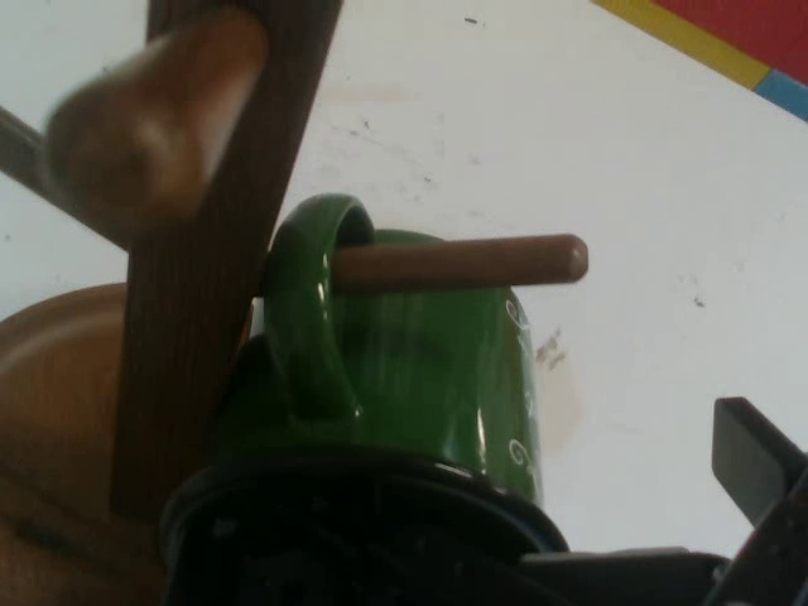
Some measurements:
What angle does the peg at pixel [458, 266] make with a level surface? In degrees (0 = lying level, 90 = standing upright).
28 degrees
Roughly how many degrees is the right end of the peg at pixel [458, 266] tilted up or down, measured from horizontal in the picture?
up by 4 degrees
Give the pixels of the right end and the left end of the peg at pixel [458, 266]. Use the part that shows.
[588, 257] and [333, 274]
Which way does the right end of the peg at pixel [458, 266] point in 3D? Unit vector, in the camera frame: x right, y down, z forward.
(0.98, -0.06, -0.16)
